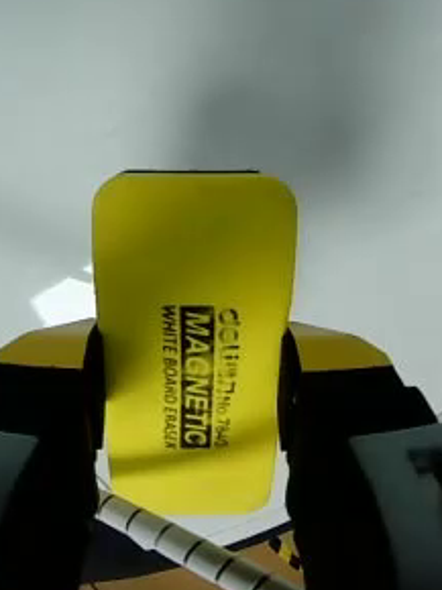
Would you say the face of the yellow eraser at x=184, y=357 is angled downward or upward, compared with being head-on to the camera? down
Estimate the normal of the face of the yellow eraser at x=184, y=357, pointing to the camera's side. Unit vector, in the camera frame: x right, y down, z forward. x=0.05, y=0.26, z=-0.96
